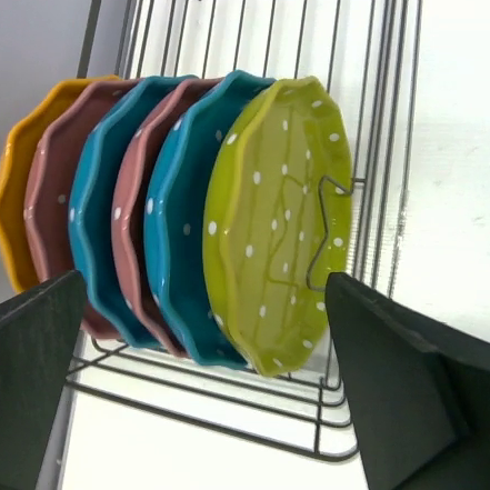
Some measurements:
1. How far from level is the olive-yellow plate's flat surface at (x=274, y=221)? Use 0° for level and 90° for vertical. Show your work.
Normal (right, down, forward): x=0.84, y=0.12, z=-0.53
Up: x=-0.26, y=-0.10, z=-0.96
Result: 74°
